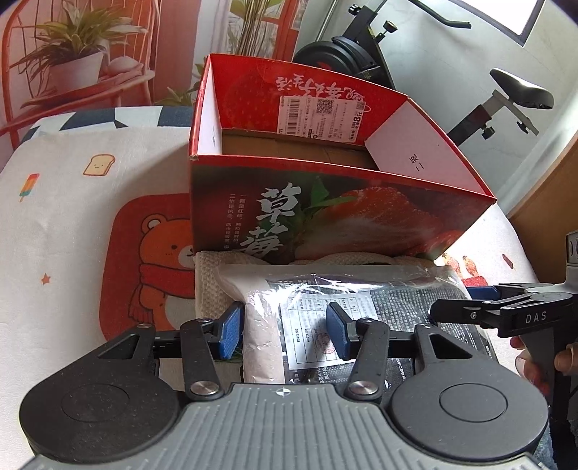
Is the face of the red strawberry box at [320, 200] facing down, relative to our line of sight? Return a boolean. true
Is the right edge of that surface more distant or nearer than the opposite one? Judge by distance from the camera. more distant
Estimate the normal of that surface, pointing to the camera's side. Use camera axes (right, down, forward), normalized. (0.16, 0.80, -0.58)
